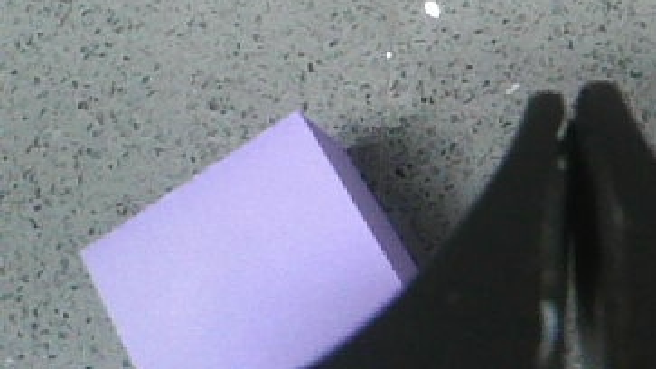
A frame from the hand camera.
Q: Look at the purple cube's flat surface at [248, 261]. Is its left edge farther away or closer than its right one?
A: farther away
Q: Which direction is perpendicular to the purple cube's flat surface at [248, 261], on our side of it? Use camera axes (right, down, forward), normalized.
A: [-0.21, -0.13, -0.97]
